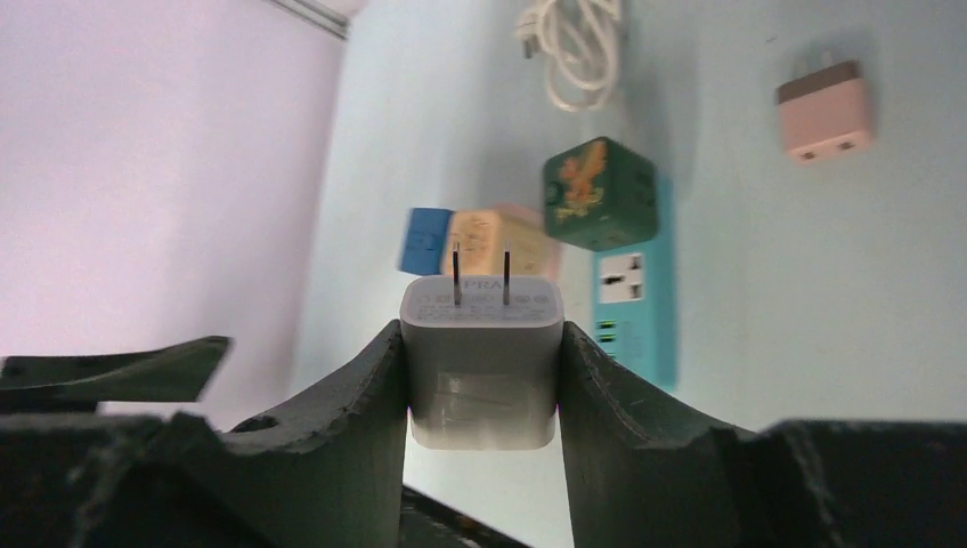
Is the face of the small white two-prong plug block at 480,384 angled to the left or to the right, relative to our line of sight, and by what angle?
2 deg left

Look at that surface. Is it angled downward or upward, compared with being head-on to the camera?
Down

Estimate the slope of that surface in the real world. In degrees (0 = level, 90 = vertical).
58 deg

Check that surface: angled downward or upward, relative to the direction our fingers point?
Up

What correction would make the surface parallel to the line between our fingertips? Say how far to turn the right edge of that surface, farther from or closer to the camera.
0 deg

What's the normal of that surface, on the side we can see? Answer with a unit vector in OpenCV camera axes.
x=-0.02, y=0.44, z=-0.90

